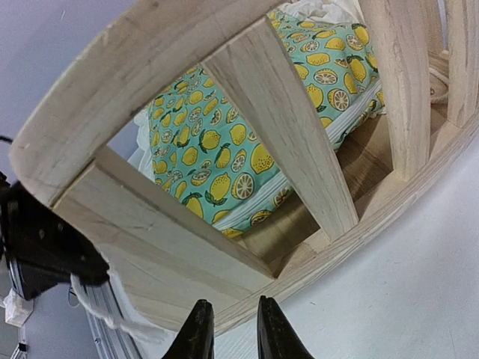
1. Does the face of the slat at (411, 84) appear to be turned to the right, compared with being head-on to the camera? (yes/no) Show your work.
Normal (right, down, forward): x=0.34, y=0.60, z=-0.72
Result: yes
